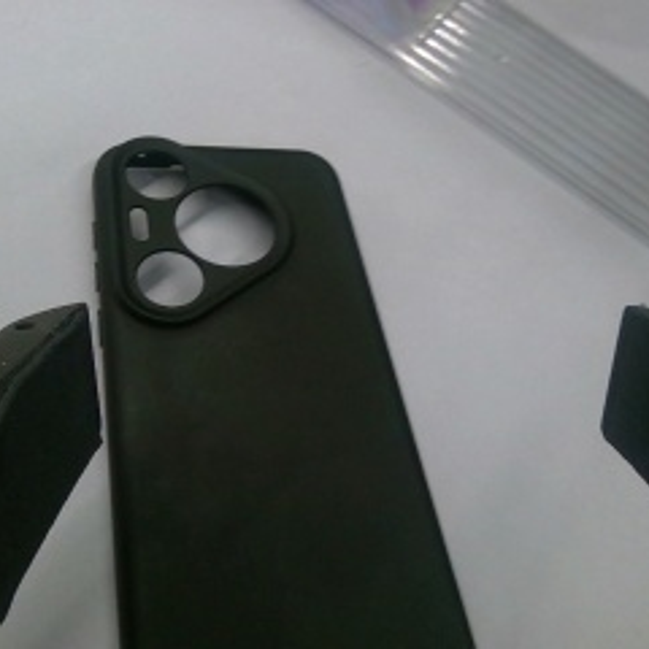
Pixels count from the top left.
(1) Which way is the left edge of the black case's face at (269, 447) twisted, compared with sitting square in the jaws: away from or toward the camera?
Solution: toward the camera
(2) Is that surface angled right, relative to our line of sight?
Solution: yes
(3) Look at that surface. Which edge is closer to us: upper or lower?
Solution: the lower edge
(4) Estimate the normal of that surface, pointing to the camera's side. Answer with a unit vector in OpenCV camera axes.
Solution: (0.30, -0.45, -0.84)
